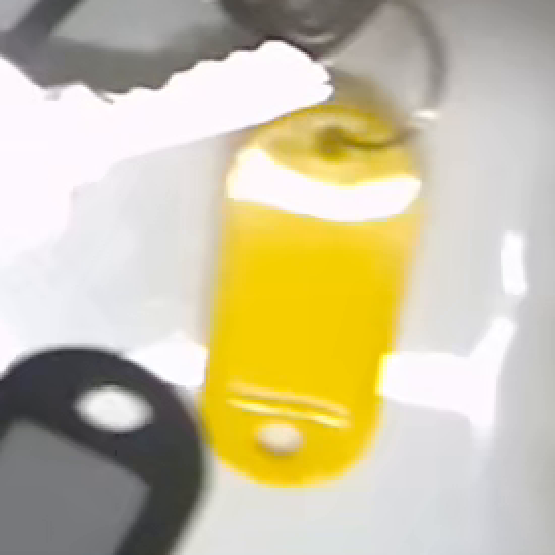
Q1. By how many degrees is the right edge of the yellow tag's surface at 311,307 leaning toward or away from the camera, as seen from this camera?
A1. away from the camera by 4 degrees

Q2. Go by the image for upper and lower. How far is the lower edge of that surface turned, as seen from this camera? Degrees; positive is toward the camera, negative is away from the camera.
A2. -25

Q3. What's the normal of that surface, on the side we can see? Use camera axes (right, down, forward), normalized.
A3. x=0.04, y=0.41, z=-0.91

